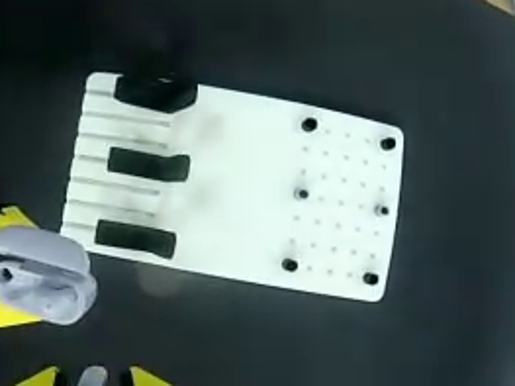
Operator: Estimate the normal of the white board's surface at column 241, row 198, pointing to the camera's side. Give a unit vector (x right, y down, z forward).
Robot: (0.17, -0.06, -0.98)
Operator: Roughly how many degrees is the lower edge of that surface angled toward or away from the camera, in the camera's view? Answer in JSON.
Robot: {"direction": "toward", "degrees": 3}
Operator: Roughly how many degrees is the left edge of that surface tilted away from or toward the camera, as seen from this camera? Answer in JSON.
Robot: {"direction": "toward", "degrees": 7}
